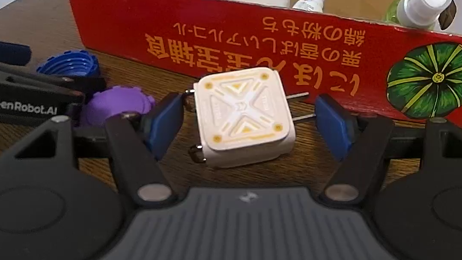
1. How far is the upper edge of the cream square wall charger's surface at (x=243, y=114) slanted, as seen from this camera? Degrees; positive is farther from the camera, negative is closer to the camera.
27
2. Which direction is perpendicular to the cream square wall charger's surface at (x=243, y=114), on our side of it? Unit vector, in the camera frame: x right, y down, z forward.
[-0.01, -0.40, -0.91]
